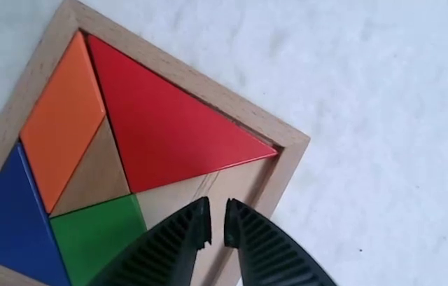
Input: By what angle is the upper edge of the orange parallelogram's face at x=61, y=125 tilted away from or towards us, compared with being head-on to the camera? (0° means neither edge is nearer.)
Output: 5° away from us
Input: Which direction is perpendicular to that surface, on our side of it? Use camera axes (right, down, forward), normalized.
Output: x=0.13, y=-0.05, z=-0.99
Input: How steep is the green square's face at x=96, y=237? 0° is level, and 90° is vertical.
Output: 1°
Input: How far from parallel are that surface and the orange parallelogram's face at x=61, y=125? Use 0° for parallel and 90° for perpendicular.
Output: 1°
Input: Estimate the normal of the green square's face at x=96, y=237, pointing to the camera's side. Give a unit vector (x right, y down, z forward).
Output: x=0.15, y=-0.04, z=-0.99
